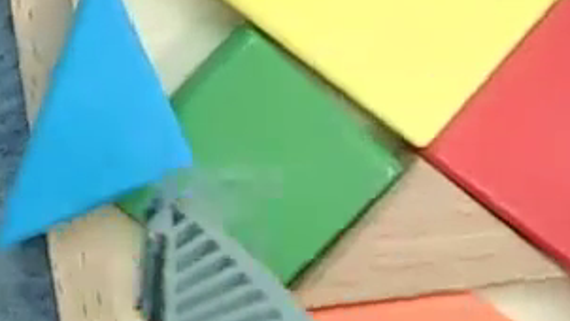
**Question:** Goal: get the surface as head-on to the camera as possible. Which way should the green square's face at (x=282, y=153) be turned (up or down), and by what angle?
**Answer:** turn it up by 16 degrees

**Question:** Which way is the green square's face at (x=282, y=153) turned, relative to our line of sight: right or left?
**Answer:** right

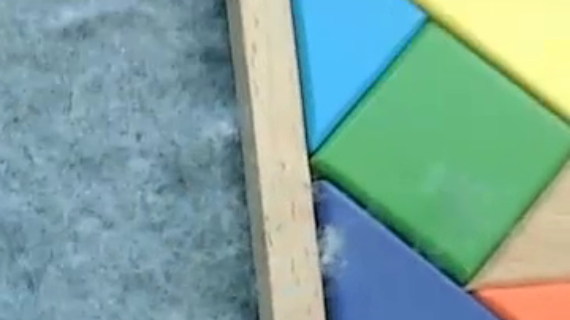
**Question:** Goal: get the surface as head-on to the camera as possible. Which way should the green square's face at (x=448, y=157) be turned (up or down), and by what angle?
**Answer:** turn it down by 19 degrees

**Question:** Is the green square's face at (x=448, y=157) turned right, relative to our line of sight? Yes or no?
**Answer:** yes

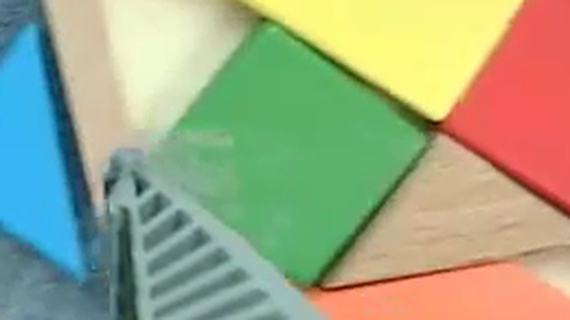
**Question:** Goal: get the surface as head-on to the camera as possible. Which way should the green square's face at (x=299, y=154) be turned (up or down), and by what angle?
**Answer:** turn it up by 10 degrees

